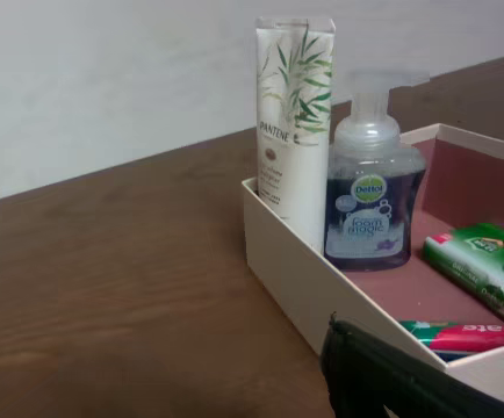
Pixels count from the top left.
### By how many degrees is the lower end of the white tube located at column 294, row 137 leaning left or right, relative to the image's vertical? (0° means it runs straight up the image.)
1° right

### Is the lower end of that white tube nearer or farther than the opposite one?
farther

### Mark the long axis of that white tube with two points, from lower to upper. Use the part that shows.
column 295, row 251 and column 292, row 11

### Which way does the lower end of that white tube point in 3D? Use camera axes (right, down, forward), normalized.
x=0.05, y=0.90, z=0.44

